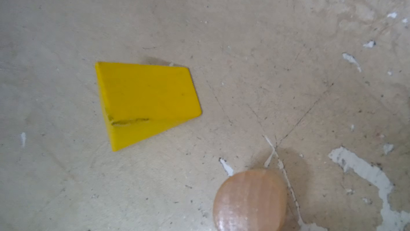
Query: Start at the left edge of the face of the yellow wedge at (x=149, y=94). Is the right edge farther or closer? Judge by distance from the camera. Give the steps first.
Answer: Normal (right, down, forward): [0.34, -0.36, -0.87]
Result: Farther
